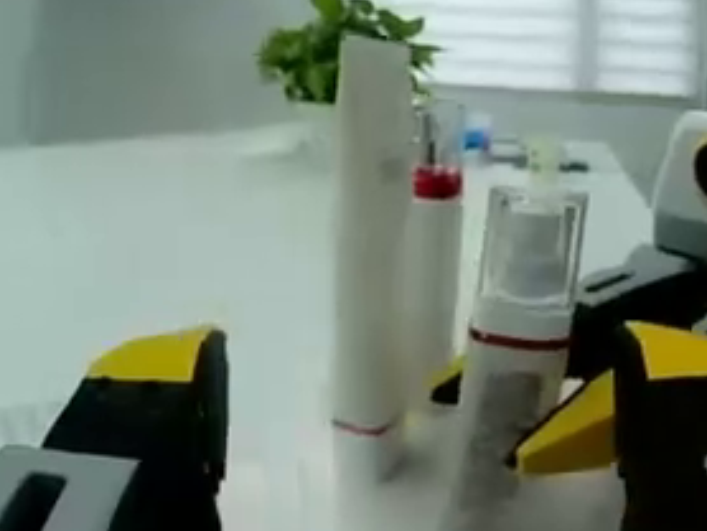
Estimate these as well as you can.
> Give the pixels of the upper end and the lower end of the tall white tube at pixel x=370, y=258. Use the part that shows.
x=380, y=37 and x=364, y=476
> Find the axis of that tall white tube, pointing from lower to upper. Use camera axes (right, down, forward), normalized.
(0.03, -0.95, -0.32)
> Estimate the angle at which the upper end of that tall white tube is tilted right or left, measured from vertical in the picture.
2° right
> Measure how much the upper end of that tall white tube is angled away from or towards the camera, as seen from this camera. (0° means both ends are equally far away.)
21° towards
